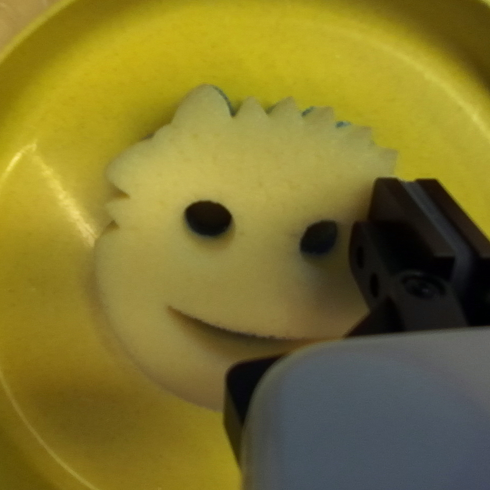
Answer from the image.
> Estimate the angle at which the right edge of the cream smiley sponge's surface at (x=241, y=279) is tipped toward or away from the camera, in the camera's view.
2° toward.
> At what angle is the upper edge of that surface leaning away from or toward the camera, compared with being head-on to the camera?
18° toward.
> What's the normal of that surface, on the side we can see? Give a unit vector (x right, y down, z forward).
x=-0.03, y=0.25, z=-0.97
